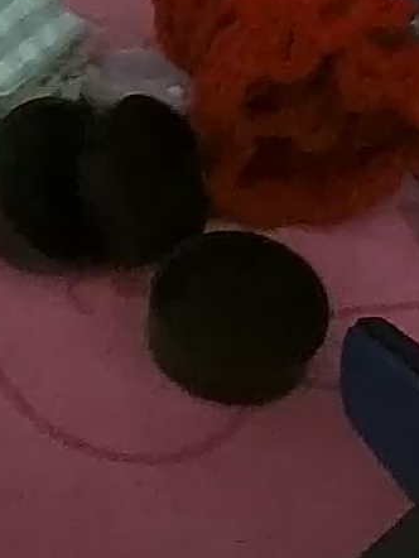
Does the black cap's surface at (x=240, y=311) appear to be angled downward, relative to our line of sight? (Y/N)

N

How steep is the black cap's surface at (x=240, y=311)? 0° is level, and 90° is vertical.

13°

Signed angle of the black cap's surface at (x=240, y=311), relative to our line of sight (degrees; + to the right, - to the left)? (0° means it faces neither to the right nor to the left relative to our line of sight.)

12

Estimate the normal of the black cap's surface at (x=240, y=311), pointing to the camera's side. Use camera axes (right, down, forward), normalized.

(0.16, -0.47, -0.87)

